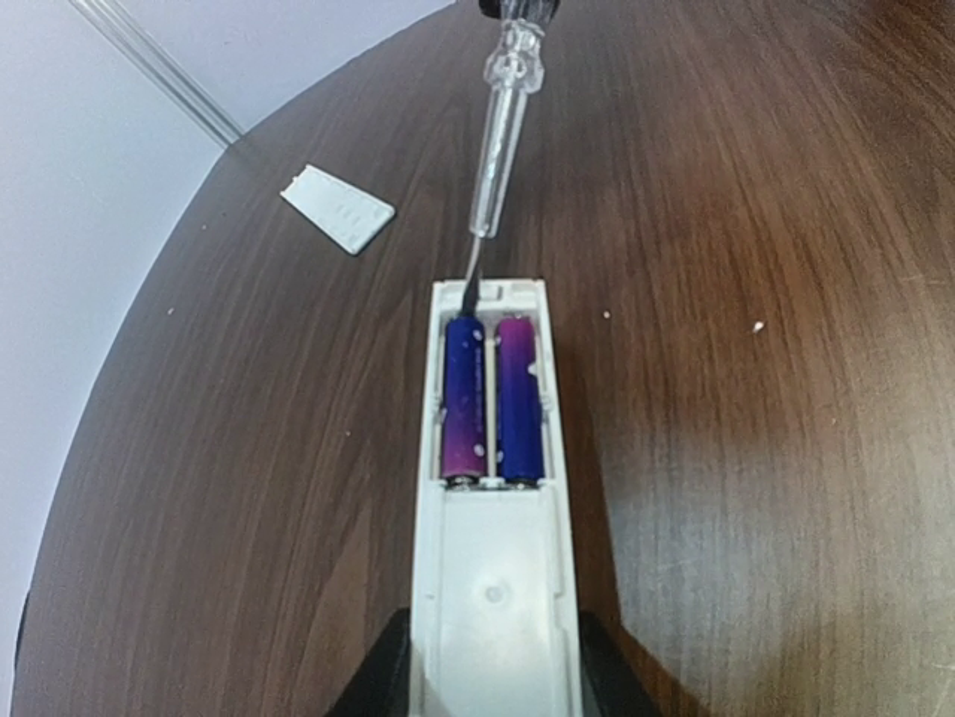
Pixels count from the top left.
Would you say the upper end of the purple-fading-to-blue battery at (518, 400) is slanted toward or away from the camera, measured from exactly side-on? away
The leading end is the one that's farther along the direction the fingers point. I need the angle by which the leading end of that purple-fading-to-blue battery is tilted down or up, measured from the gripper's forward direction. up by 29°
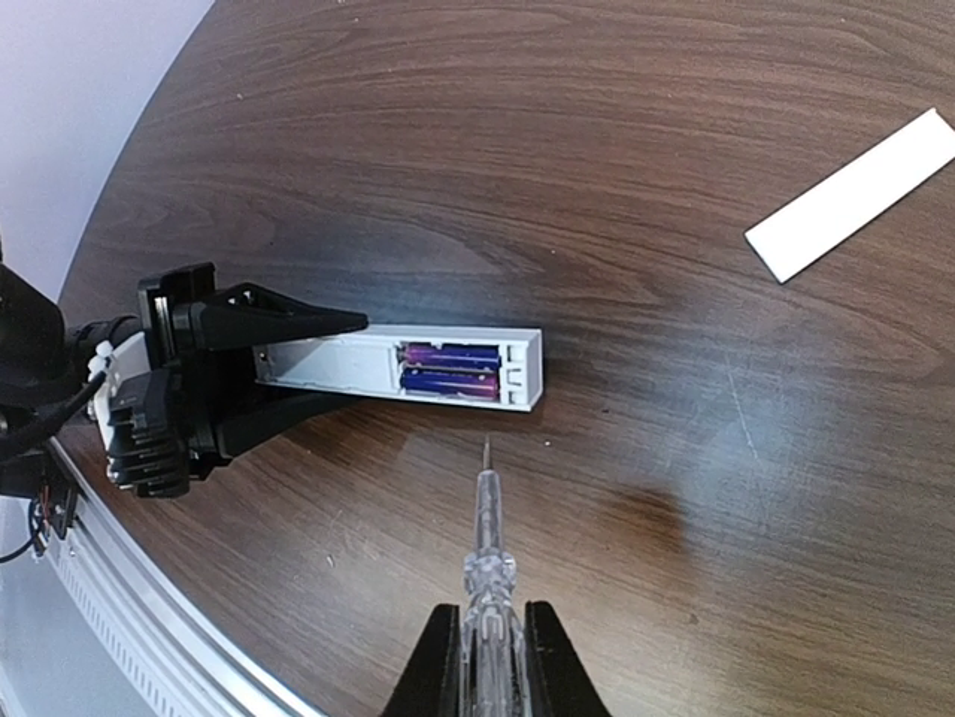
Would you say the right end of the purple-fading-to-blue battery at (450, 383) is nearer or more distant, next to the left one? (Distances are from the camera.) nearer
